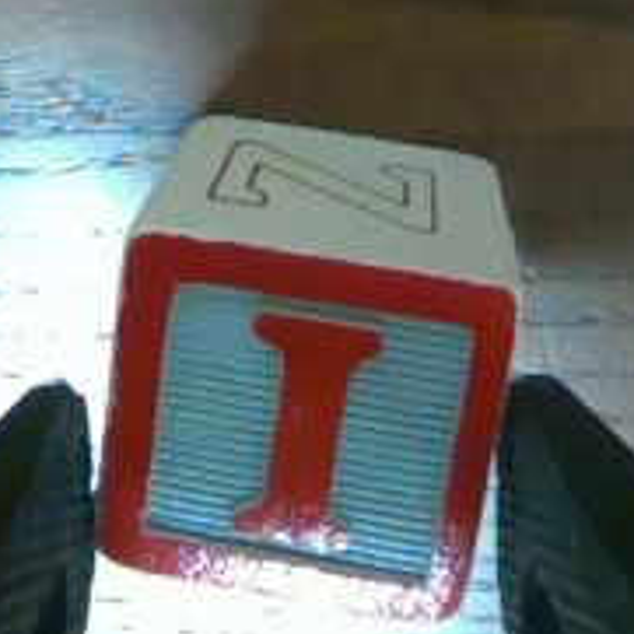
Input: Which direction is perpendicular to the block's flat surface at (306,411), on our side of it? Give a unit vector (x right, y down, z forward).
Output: [-0.05, 0.37, -0.93]
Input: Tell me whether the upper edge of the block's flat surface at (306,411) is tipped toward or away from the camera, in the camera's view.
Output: toward
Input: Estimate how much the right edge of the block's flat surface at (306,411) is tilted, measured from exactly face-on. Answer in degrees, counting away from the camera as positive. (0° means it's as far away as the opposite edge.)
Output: -4
